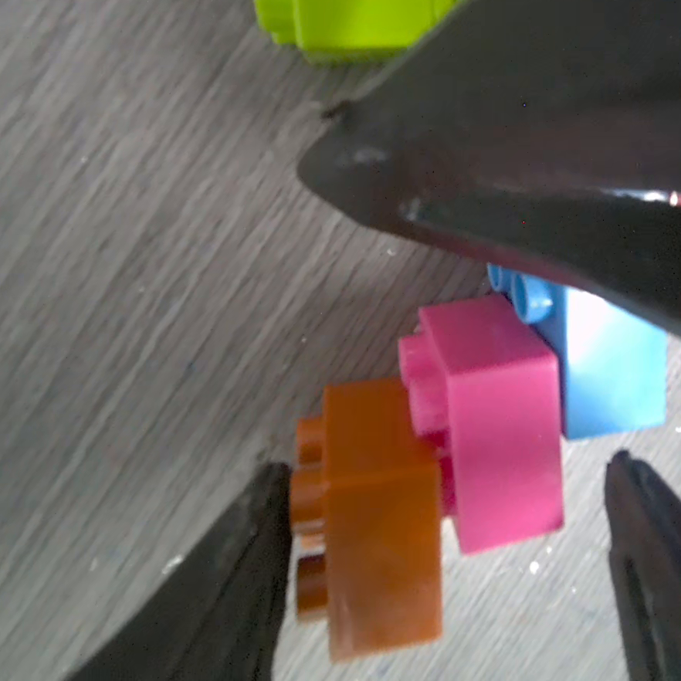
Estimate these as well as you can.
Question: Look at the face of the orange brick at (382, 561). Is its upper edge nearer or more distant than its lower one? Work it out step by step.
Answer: Normal (right, down, forward): x=0.01, y=0.27, z=-0.96
Result: nearer

